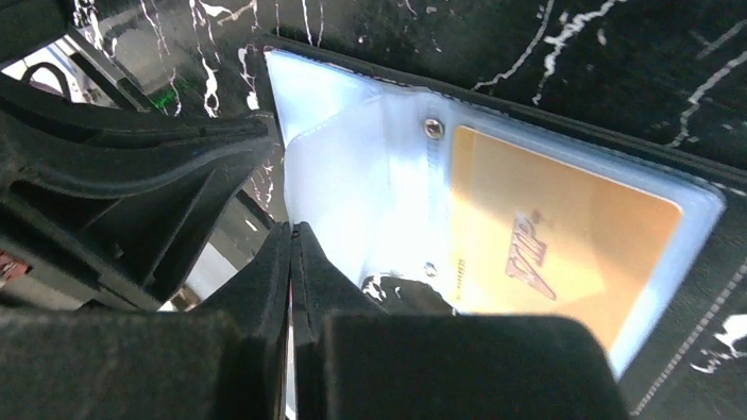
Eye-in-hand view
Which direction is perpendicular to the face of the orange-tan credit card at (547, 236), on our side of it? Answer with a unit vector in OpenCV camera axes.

[-0.62, 0.58, -0.53]

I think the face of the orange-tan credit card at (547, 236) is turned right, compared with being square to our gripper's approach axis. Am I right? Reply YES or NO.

NO

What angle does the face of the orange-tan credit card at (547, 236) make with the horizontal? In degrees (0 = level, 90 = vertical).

2°

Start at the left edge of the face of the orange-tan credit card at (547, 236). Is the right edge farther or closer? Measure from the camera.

closer

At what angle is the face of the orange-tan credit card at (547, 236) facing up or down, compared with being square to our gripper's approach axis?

up by 1°

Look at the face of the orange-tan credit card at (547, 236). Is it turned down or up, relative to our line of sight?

down

